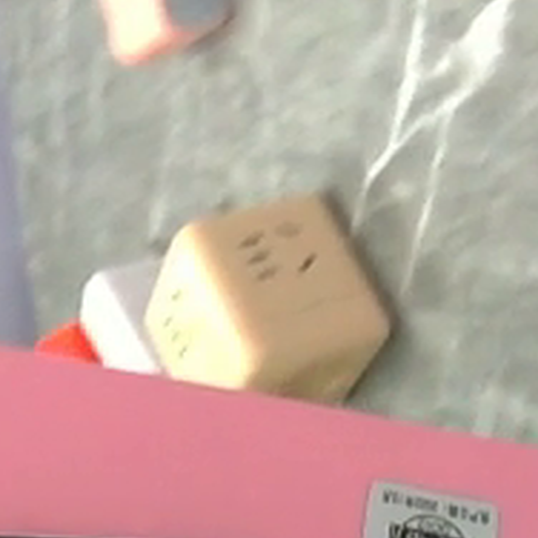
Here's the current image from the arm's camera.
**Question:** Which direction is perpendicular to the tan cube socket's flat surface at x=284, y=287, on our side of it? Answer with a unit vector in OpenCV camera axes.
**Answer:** [0.31, -0.51, -0.80]

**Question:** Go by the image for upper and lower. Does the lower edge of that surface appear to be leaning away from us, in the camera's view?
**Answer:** no

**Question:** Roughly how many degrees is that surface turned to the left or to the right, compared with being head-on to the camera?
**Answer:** right by 22°

